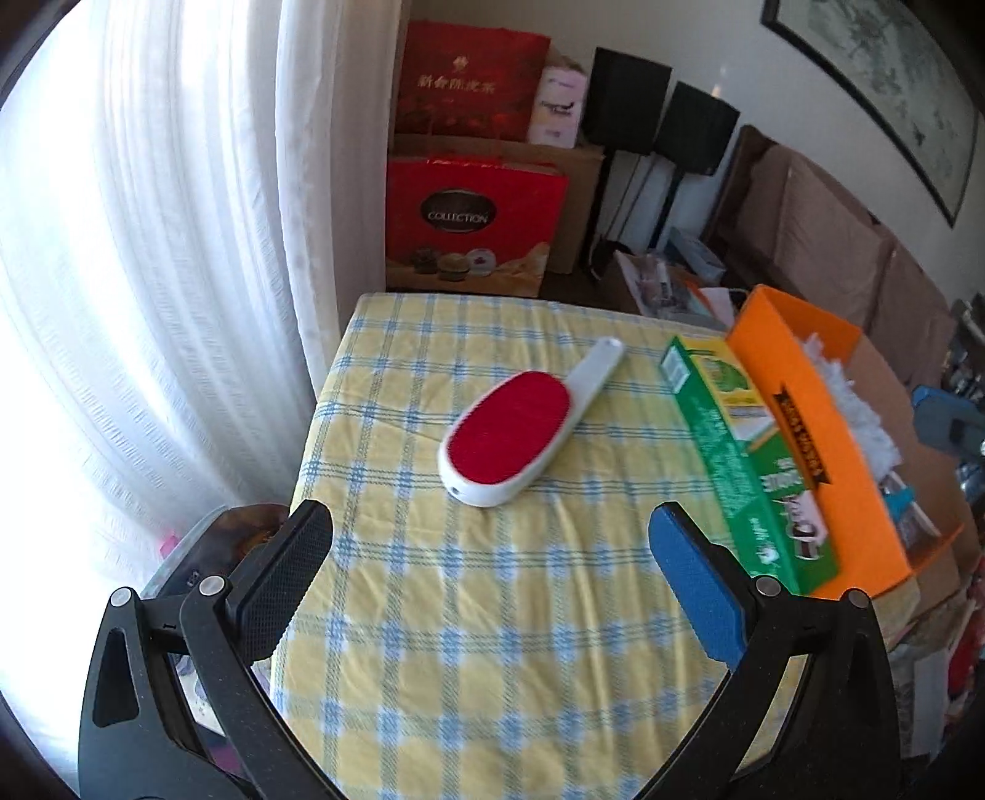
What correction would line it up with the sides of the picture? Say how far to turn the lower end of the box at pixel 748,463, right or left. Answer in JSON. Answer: {"turn": "left", "degrees": 23}
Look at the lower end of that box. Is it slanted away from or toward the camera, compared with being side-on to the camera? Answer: Toward
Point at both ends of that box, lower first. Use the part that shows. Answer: 794,601 and 681,333
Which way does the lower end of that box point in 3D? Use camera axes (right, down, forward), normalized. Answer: x=0.07, y=0.76, z=-0.64
